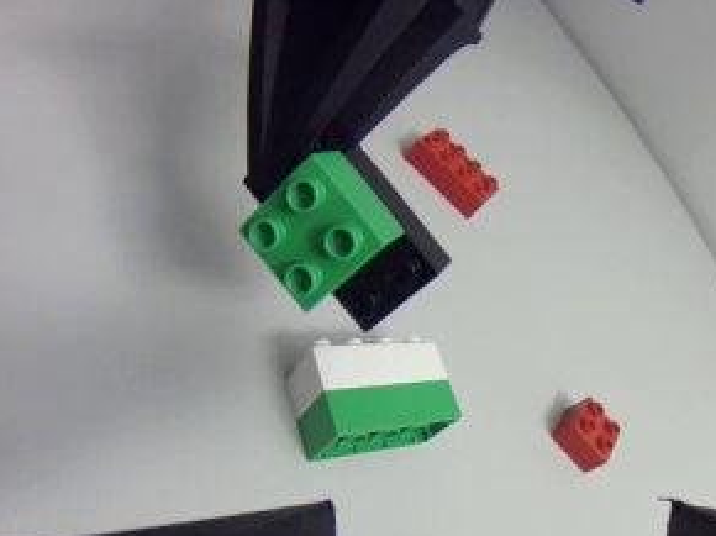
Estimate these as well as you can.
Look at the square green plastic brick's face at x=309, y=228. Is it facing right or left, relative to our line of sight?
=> Left
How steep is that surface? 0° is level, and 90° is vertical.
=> 67°
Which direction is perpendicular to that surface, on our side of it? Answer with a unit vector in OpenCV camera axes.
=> [-0.33, 0.18, -0.93]
